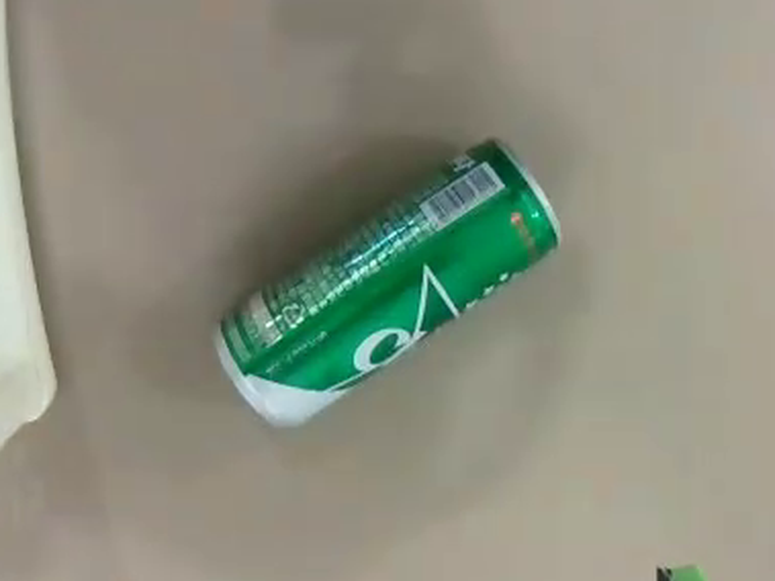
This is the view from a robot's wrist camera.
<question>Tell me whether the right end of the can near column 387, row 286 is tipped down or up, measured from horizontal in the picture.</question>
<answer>Up.</answer>
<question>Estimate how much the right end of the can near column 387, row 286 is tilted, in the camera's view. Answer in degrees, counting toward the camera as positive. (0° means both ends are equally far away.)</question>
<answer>2</answer>
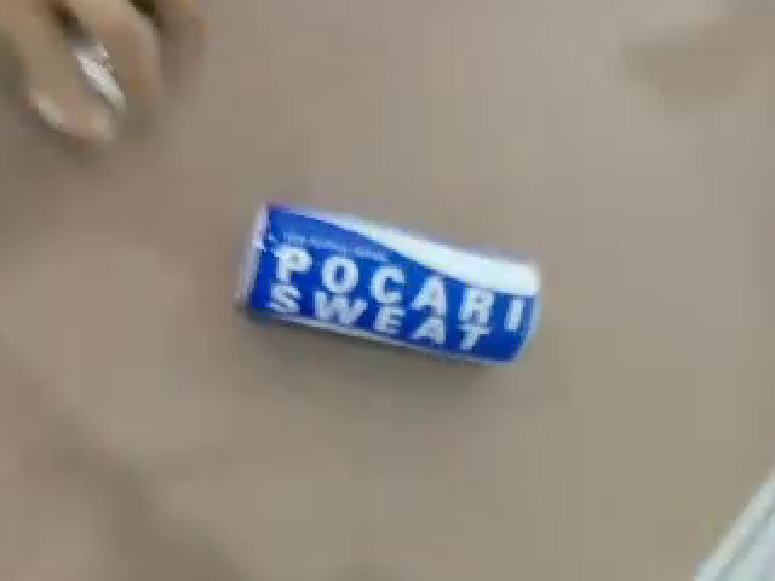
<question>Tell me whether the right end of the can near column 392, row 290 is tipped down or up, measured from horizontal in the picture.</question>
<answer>Down.</answer>
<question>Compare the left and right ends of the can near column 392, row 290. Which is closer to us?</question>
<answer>The left end.</answer>
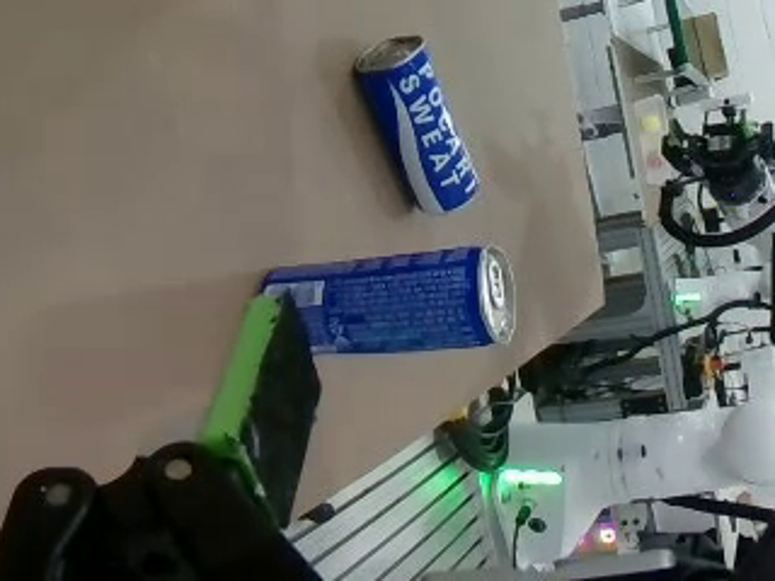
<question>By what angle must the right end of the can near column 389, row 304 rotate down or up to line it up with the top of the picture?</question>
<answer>Turn it down by 1 degree.</answer>
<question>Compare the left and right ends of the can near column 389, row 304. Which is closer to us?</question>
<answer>The right end.</answer>
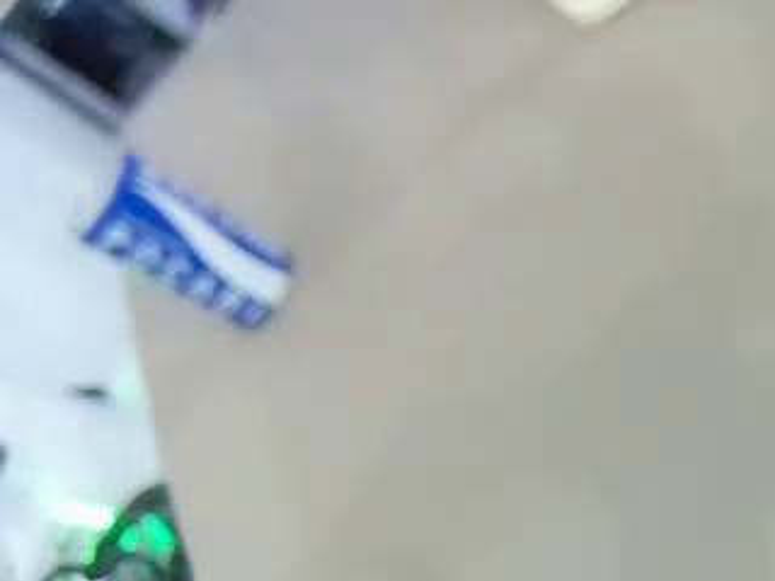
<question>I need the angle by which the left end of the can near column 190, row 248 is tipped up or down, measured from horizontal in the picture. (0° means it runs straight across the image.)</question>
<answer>Up by 32 degrees.</answer>
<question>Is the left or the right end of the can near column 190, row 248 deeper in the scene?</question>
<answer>The right end.</answer>
